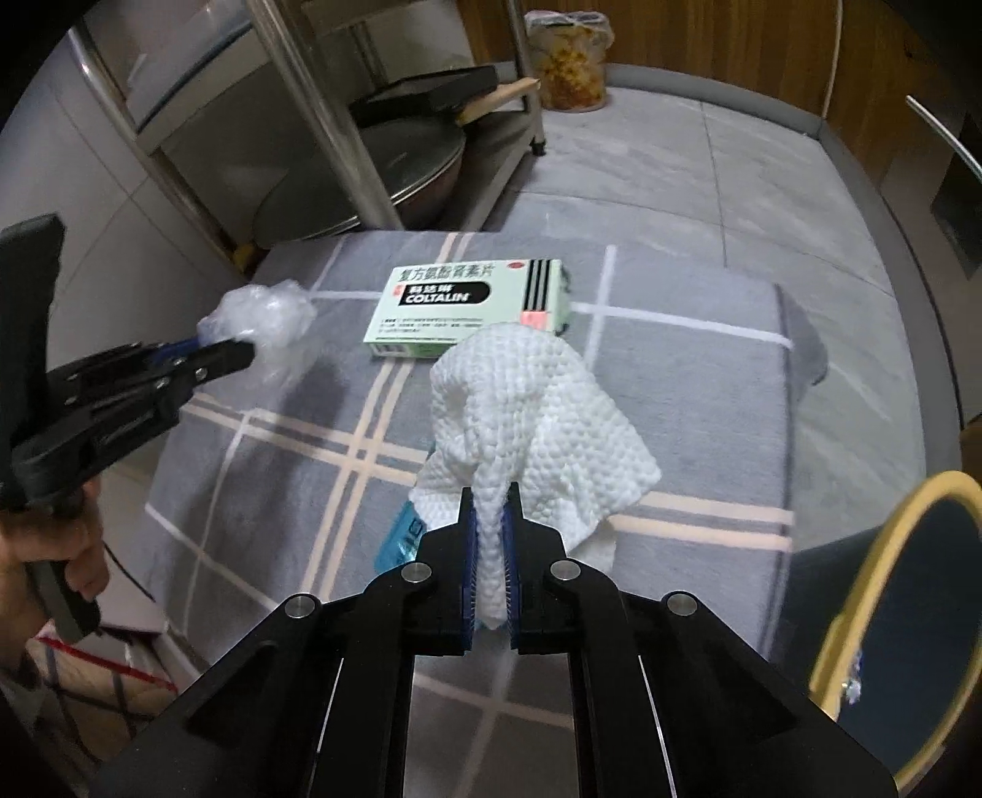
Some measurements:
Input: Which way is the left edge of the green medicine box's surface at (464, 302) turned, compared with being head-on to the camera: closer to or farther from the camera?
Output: Farther
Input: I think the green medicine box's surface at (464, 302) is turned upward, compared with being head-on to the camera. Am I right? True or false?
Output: True
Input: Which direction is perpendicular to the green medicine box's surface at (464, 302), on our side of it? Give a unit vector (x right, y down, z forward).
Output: (-0.21, -0.41, -0.89)
